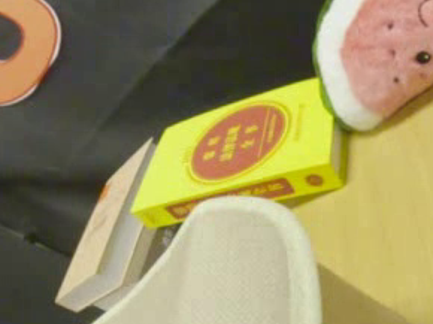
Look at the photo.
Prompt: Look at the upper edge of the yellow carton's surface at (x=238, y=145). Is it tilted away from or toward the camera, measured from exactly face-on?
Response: Away from the camera.

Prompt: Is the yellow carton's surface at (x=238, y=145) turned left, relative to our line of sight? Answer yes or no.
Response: Yes.

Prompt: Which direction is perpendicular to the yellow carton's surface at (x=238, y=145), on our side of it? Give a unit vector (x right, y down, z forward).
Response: x=-0.55, y=-0.63, z=-0.55

